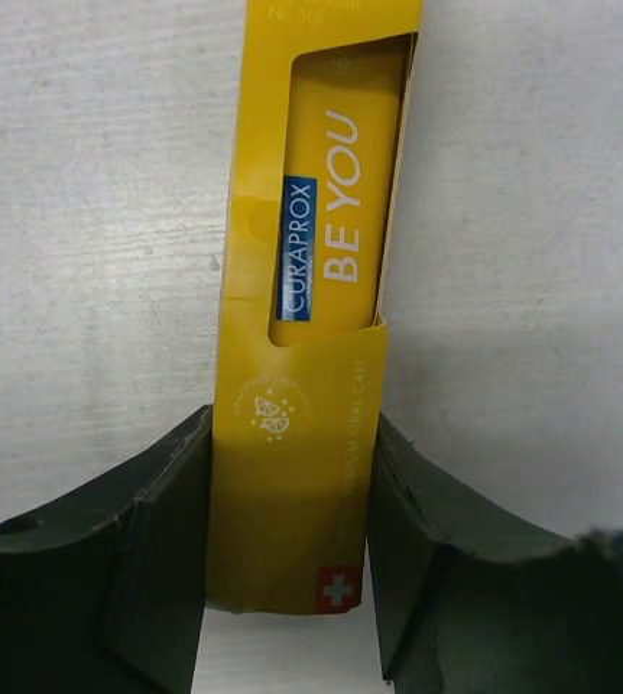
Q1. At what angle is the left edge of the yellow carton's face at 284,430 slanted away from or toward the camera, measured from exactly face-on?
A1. 0°

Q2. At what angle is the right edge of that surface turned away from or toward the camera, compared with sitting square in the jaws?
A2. Away by 4°

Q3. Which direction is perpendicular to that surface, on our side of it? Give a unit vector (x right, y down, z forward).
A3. (0.05, 0.07, -1.00)

